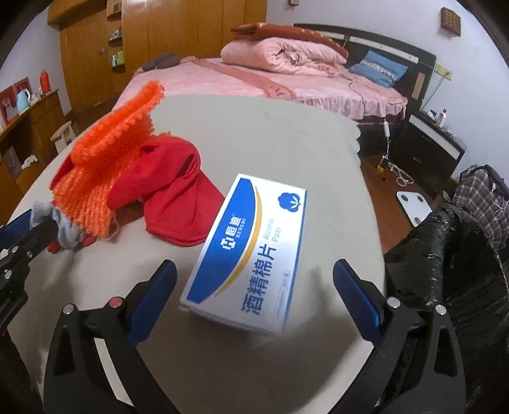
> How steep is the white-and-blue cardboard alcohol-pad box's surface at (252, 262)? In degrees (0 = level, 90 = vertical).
1 deg
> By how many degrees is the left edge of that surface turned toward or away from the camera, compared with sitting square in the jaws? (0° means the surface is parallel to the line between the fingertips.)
3 deg toward
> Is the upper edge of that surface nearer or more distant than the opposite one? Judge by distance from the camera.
more distant
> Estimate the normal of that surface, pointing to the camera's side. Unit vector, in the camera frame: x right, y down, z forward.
x=0.06, y=-0.63, z=-0.77
